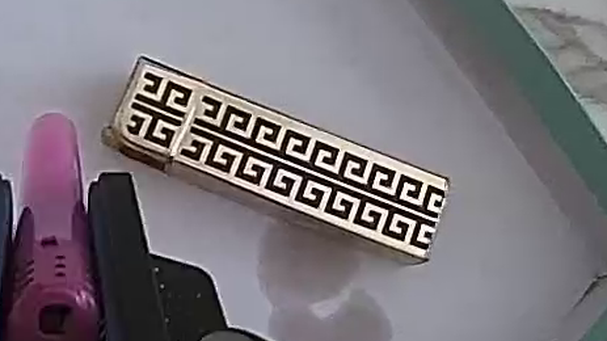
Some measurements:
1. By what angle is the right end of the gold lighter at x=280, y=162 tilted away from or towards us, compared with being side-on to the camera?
7 degrees away from us
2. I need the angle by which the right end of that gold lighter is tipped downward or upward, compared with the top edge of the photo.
22 degrees downward
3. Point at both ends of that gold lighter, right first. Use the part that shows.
x=440, y=225 and x=120, y=98
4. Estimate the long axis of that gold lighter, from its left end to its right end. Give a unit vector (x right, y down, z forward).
[0.92, 0.37, 0.15]
